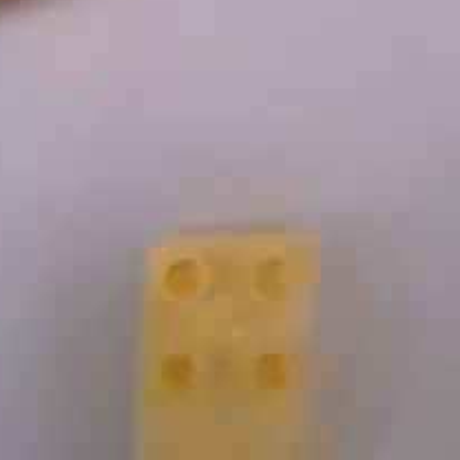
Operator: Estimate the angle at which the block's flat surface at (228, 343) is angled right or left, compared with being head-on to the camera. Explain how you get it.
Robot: Normal (right, down, forward): [-0.03, -0.03, -1.00]
Result: left by 2 deg
